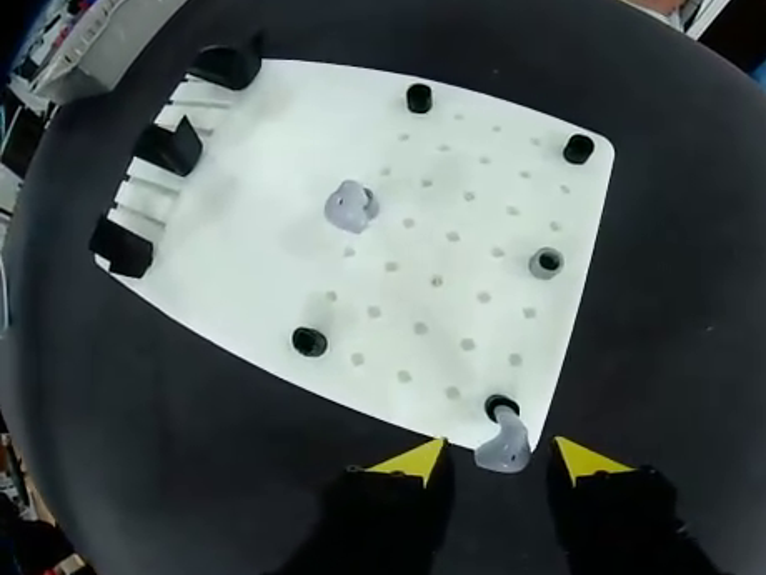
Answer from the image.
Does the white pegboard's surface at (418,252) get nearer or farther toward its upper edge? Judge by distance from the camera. Farther.
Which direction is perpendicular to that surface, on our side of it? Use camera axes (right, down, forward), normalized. x=-0.19, y=-0.18, z=-0.97
